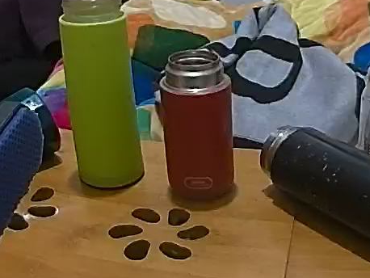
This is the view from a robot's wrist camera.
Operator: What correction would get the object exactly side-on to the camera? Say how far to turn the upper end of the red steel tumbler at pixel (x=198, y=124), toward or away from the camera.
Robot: turn it 21 degrees away from the camera
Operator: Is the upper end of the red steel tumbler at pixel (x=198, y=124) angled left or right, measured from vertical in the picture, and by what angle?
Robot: 2 degrees left
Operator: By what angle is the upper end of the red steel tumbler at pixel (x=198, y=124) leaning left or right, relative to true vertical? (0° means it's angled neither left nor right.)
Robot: 1 degree right
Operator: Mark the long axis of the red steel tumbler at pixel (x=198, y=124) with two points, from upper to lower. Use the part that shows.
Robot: (x=196, y=49) and (x=201, y=199)
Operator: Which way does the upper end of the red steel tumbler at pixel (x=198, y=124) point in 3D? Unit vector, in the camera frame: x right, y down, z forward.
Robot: (-0.04, -0.93, -0.38)
